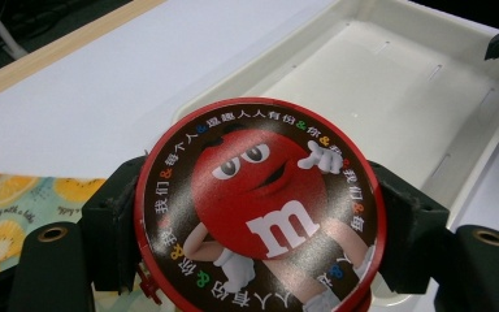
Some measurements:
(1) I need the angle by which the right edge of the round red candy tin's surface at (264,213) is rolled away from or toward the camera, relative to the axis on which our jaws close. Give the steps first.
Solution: Normal (right, down, forward): [0.13, -0.41, -0.90]
Line between the fingertips: [1.00, 0.00, 0.09]
Result: away by 3 deg
